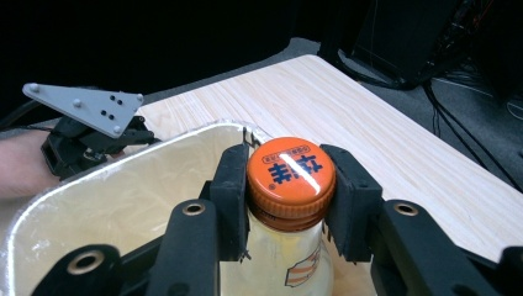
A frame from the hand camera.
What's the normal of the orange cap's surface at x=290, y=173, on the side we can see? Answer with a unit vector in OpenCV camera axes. (0.02, -0.75, -0.67)
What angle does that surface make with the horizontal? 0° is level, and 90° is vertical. 6 degrees
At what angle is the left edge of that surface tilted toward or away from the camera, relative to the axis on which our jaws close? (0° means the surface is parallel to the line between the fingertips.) toward the camera by 1 degree
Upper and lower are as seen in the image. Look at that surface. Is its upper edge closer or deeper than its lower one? deeper
